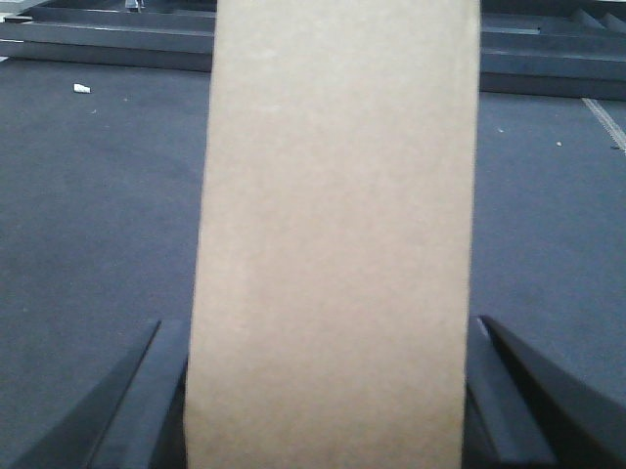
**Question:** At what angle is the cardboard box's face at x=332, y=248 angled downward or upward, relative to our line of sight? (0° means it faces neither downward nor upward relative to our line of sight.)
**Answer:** 1 degree downward

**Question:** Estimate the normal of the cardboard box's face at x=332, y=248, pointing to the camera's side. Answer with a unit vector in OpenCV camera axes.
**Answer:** x=-0.03, y=-0.01, z=-1.00

